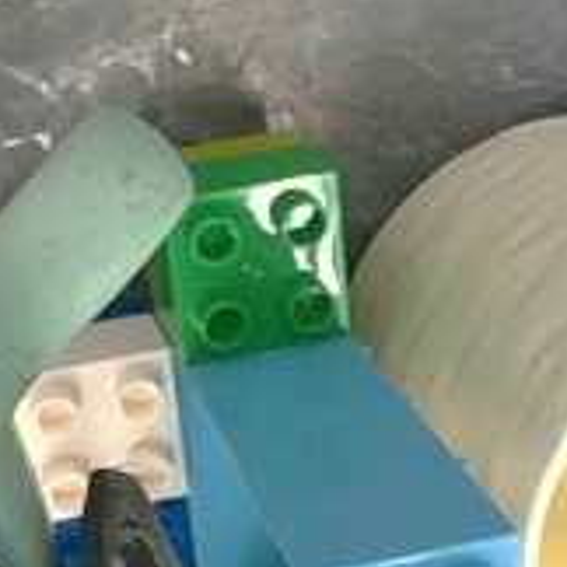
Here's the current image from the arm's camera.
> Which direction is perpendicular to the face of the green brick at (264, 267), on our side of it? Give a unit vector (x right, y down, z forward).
(0.27, 0.31, -0.91)
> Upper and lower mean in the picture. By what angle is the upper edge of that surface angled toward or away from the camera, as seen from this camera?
18° toward the camera
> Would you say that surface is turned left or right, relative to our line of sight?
right
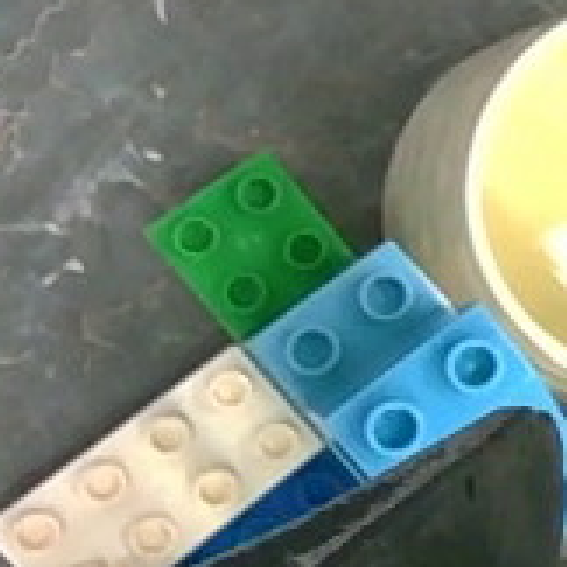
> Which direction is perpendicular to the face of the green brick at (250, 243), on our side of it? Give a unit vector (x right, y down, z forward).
(0.04, -0.05, -1.00)
